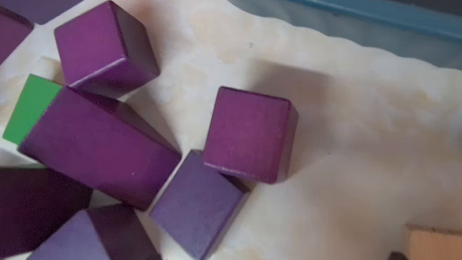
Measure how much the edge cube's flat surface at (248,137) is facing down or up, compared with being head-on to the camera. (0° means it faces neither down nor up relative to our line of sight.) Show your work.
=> Normal (right, down, forward): [-0.29, -0.10, -0.95]
Result: 5° up
